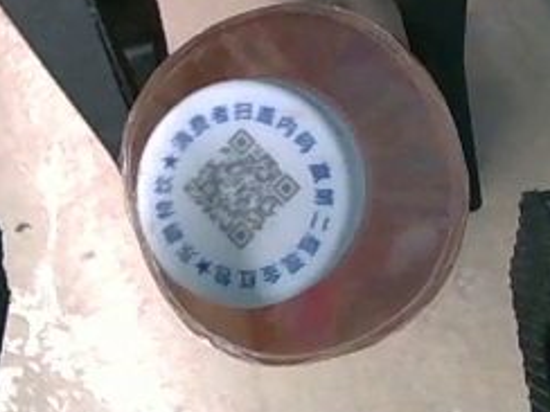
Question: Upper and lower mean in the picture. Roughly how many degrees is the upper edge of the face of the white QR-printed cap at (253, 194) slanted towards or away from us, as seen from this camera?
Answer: 11 deg towards

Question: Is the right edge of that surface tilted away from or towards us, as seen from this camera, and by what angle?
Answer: 6 deg towards

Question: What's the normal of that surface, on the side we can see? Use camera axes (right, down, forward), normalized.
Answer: [-0.09, 0.21, -0.97]

